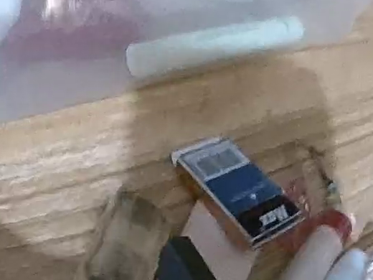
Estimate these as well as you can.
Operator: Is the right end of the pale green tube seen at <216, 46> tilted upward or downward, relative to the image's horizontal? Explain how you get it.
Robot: Ends: right <304, 27>; left <126, 65>
Result: up
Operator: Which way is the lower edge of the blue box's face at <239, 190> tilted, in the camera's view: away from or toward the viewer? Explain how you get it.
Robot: Normal (right, down, forward): x=0.15, y=-0.75, z=-0.64
Result: toward
